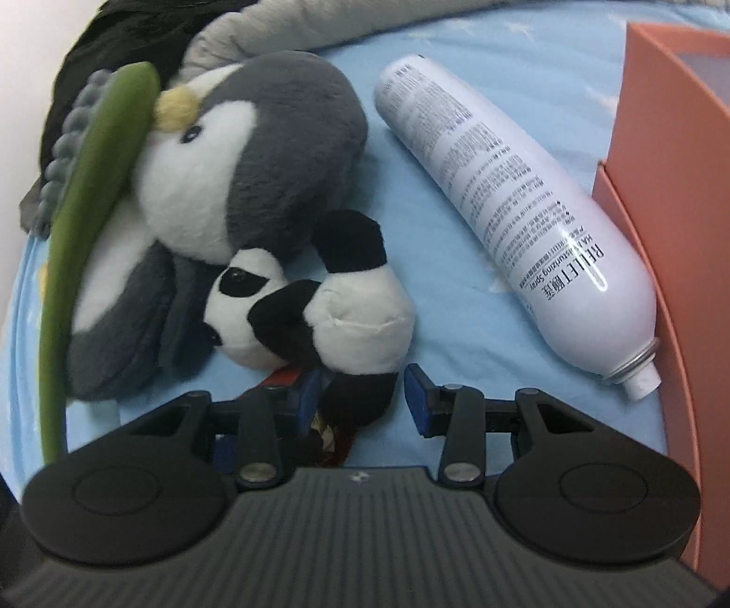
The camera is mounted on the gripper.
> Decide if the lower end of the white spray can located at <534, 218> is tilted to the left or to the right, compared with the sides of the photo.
to the right
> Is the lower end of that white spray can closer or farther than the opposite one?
closer
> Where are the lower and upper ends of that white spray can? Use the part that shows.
<645, 396> and <386, 67>
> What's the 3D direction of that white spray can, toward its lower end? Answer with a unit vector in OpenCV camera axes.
[0.41, 0.83, -0.39]
